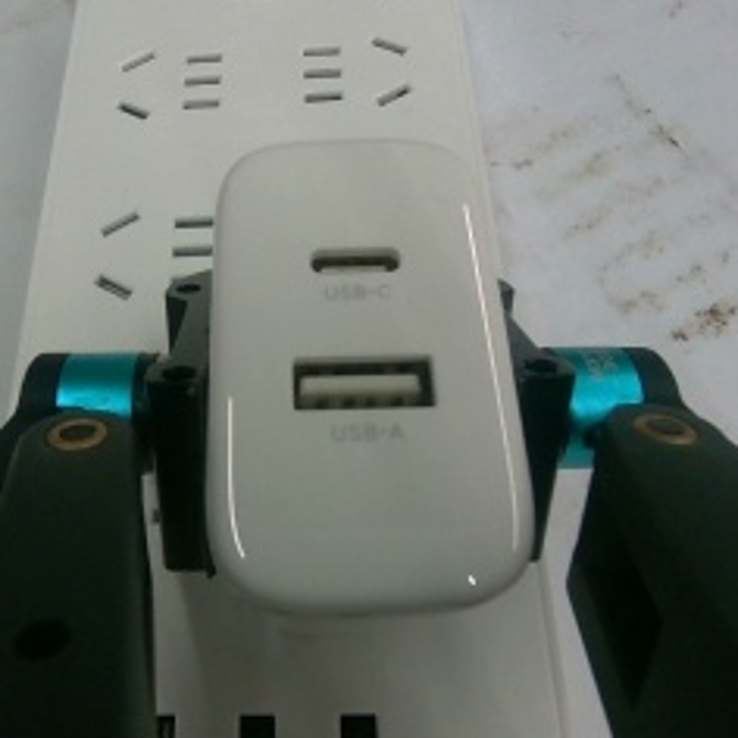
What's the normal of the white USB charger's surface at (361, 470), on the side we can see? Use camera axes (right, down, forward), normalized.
[0.08, -0.45, -0.89]
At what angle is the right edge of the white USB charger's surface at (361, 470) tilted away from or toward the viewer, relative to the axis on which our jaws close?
3° toward
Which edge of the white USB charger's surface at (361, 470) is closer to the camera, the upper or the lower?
lower
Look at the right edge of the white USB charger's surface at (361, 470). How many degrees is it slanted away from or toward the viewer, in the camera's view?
4° away
